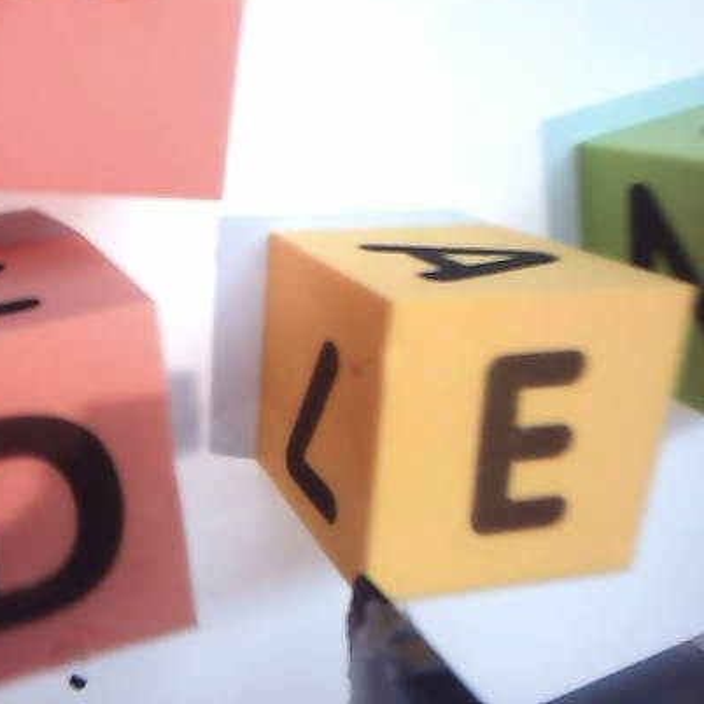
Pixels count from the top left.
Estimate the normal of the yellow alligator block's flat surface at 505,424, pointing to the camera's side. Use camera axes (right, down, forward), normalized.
(0.41, 0.34, -0.84)
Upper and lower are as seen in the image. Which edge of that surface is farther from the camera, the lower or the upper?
lower
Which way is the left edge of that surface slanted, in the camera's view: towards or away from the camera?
towards
